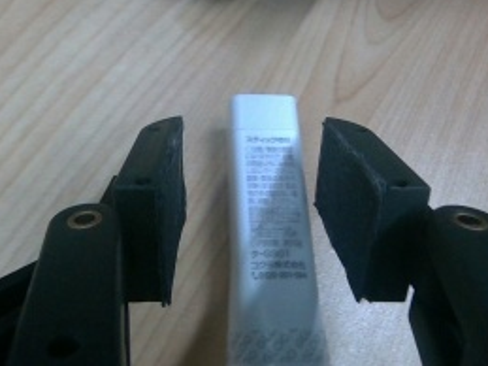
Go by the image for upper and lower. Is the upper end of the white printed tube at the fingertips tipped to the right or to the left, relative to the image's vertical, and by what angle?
4 deg left
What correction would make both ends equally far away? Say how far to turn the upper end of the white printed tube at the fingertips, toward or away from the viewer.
turn it 17 deg toward the viewer
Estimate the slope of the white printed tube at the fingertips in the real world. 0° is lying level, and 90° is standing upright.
1 deg
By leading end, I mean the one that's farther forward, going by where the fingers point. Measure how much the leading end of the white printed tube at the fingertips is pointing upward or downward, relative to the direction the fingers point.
45 deg up
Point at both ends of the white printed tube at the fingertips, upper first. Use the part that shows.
x=261, y=93 and x=280, y=365
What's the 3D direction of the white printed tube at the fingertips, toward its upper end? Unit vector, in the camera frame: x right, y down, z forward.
x=-0.03, y=-0.93, z=0.36
